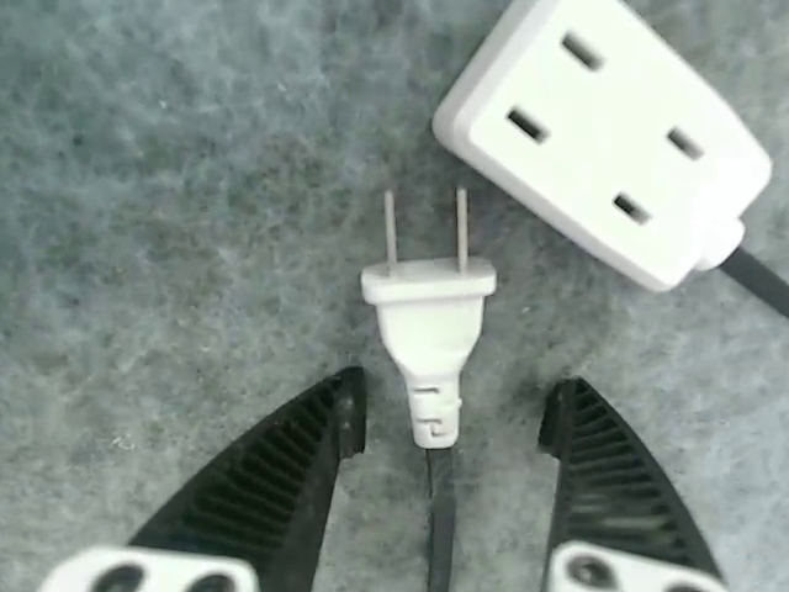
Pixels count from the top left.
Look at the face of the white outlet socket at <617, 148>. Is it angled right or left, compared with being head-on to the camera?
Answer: Right.
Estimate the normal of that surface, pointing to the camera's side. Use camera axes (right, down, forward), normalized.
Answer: x=0.09, y=0.37, z=-0.93
